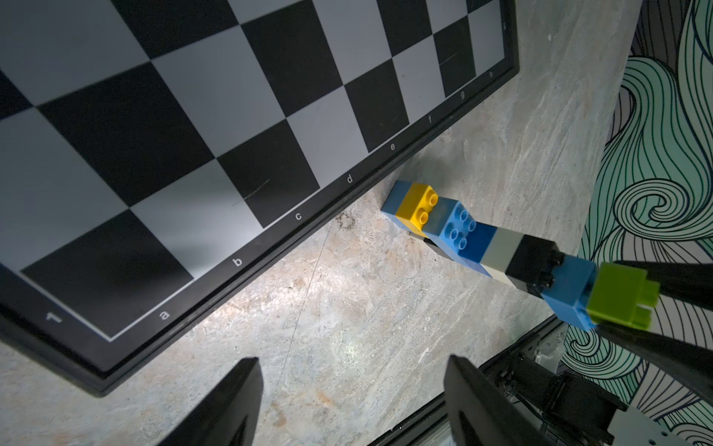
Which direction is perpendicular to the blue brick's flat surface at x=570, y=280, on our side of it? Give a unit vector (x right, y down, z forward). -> [-0.55, -0.44, -0.71]
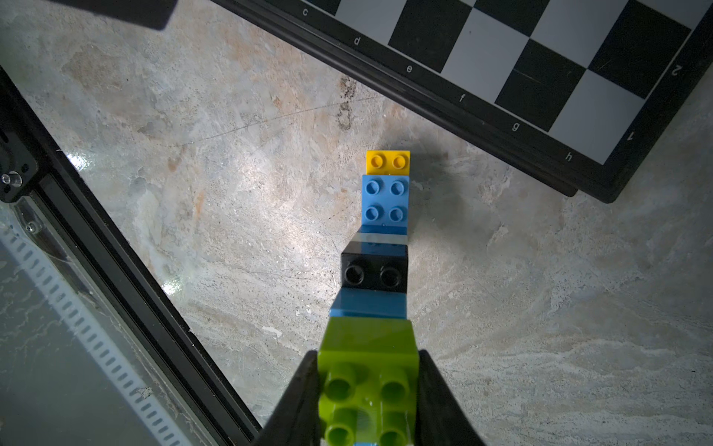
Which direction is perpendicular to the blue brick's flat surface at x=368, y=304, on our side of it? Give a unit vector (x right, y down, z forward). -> [0.00, -0.98, -0.22]
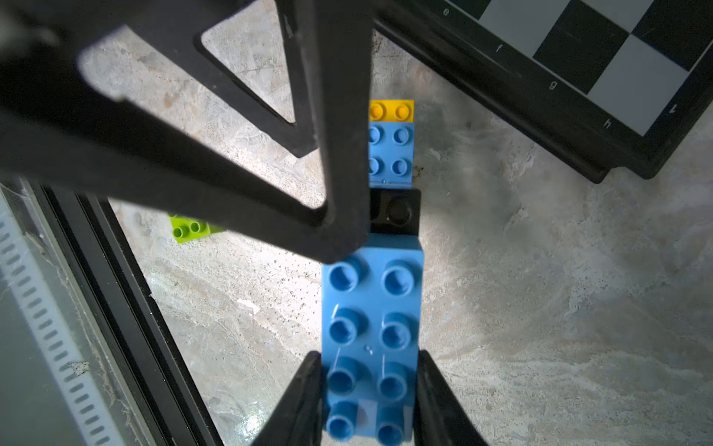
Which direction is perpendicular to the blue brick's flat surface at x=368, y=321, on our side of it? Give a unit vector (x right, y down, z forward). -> [-0.07, 0.09, -0.99]
